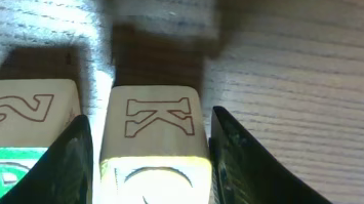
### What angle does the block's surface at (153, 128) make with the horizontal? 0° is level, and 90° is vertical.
85°

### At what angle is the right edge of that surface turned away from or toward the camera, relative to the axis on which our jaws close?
2° toward the camera

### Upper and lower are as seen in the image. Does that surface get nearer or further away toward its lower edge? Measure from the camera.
nearer

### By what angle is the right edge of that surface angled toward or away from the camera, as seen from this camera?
0°

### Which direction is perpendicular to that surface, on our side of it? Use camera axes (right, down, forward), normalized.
x=0.05, y=-0.72, z=-0.69

